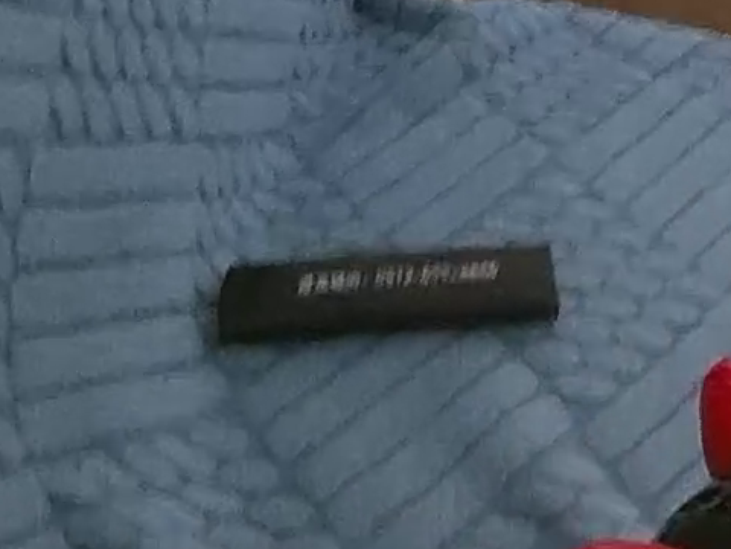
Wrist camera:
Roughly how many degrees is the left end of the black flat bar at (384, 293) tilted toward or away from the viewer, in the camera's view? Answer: 0°.
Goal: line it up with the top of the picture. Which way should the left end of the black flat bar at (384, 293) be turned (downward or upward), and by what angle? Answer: Turn it 4° upward.
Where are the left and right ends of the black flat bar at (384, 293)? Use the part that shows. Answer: (211, 306) and (559, 284)
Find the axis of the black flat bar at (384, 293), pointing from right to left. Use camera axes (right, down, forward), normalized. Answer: (-1.00, 0.05, 0.01)
